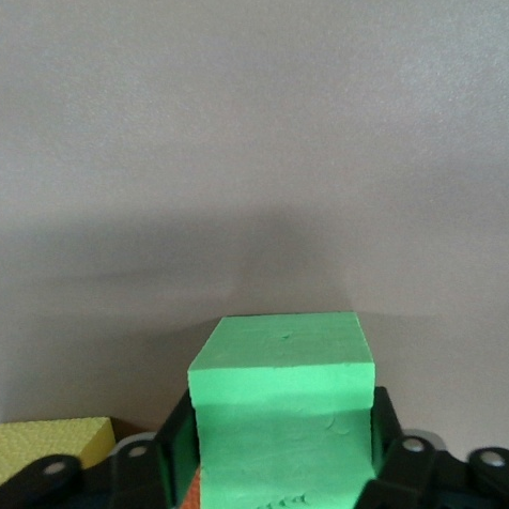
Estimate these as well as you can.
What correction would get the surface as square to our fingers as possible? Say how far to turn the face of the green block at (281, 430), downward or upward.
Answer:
0 degrees
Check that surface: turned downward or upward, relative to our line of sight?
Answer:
down
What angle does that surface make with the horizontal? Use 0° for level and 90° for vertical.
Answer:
7 degrees
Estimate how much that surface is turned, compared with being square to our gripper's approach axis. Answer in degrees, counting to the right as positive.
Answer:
-1
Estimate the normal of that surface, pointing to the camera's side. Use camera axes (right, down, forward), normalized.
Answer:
[-0.15, 0.12, -0.98]
